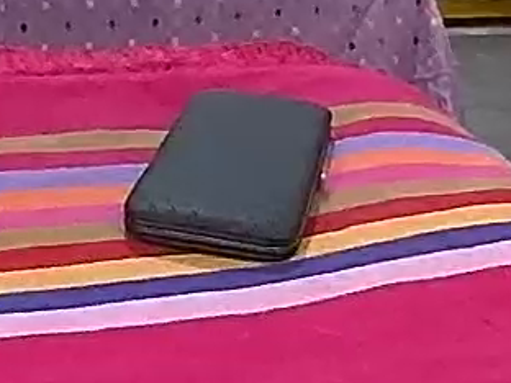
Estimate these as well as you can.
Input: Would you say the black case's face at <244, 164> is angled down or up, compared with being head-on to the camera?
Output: up
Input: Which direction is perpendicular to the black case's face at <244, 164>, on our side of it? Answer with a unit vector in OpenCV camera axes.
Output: (0.11, -0.88, -0.47)
